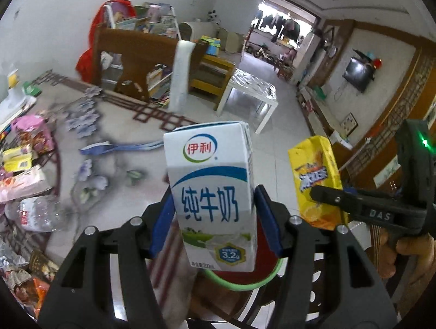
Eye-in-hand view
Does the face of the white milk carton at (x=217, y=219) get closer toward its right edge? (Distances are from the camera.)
Yes.
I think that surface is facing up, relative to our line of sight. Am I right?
No.
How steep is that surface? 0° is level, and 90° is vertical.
57 degrees.
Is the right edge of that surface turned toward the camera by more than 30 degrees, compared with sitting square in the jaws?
No.
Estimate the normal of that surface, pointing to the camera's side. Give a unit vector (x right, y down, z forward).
[-0.22, 0.18, -0.96]
